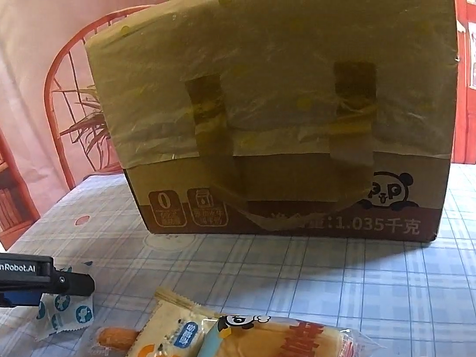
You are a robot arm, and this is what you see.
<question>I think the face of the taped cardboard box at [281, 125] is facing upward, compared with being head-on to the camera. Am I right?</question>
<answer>No</answer>
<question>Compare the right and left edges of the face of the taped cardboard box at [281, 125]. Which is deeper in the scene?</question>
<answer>The left edge</answer>
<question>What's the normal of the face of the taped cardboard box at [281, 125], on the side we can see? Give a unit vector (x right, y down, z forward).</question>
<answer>x=-0.31, y=0.44, z=-0.84</answer>
